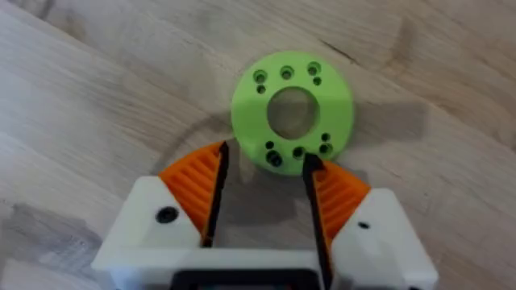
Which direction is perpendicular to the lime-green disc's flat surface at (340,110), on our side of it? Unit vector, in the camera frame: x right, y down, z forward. [-0.01, 0.06, -1.00]
